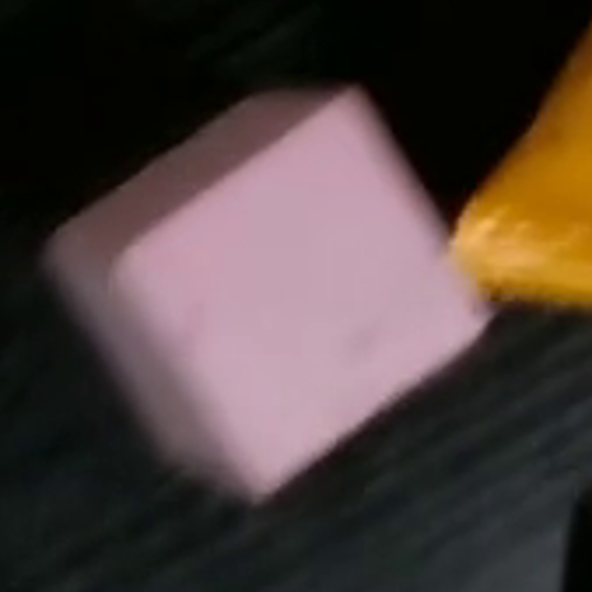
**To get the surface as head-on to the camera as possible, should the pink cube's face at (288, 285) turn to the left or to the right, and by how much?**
Turn it 20° left

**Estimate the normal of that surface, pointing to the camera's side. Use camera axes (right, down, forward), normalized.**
(0.35, 0.01, -0.94)

